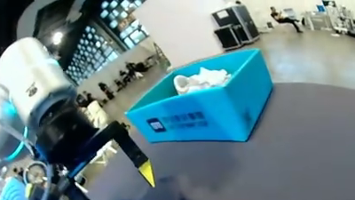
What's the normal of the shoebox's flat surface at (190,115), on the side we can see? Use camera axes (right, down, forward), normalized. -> (-0.51, 0.54, -0.66)
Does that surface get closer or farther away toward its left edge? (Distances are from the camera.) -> farther away
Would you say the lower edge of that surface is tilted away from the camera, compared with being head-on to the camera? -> yep
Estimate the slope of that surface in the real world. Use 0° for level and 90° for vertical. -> 89 degrees
